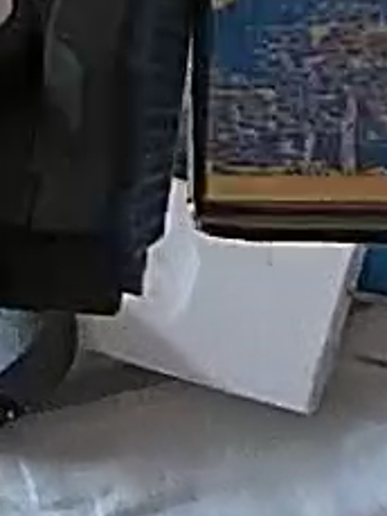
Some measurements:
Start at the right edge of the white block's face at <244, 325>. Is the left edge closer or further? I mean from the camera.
further

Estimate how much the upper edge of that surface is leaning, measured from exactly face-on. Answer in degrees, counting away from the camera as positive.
-5

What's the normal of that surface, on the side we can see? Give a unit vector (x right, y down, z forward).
(-0.21, 0.04, -0.98)

